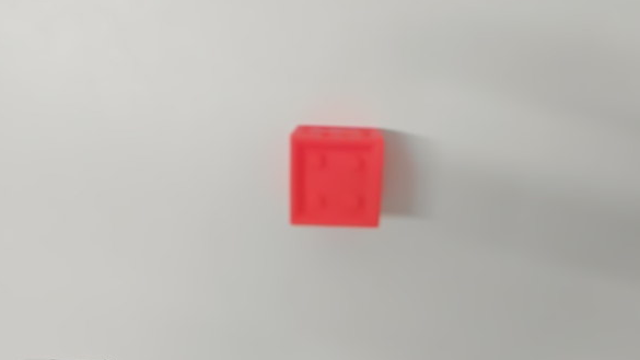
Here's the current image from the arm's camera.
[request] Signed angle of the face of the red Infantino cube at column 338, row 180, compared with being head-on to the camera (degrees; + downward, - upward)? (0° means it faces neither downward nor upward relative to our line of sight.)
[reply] 9
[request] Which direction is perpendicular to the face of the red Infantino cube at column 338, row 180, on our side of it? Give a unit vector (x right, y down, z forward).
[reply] x=-0.02, y=0.16, z=-0.99
